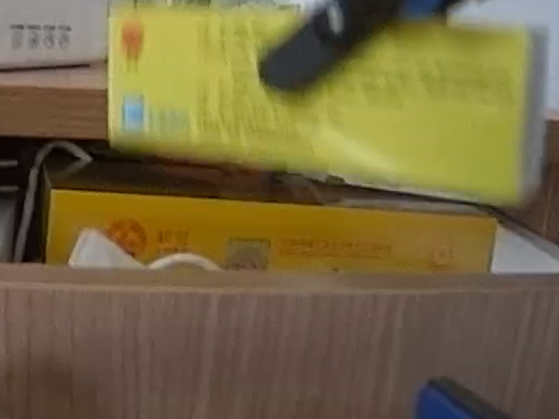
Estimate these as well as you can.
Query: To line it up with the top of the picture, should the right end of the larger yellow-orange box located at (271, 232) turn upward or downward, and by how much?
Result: turn it upward by 5°
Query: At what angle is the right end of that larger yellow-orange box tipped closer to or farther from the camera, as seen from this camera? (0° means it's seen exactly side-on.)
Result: farther from the camera by 24°
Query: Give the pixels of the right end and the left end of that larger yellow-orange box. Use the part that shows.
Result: (494, 251) and (46, 212)
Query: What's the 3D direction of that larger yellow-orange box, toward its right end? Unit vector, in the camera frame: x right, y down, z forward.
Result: (0.92, 0.09, 0.38)
